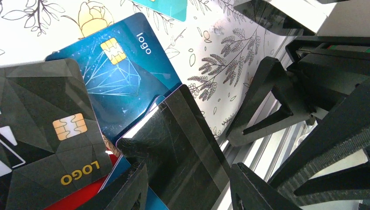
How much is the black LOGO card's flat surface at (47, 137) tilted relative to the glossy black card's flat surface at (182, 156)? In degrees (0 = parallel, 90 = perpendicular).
1°
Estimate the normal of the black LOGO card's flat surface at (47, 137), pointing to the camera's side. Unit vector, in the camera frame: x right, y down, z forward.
[0.64, 0.02, -0.77]
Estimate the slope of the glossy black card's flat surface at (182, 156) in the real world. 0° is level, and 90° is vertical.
1°
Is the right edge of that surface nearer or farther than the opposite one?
farther
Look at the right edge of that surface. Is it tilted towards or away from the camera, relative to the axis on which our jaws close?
away
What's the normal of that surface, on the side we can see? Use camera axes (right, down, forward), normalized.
[0.63, 0.01, -0.78]
